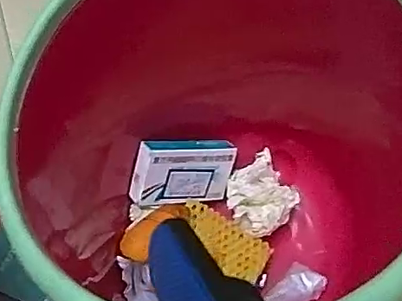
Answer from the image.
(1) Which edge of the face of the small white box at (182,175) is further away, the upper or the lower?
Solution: the lower edge
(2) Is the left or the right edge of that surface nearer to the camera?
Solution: the left edge
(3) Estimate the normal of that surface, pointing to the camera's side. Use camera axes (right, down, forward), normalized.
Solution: x=0.54, y=0.37, z=-0.76
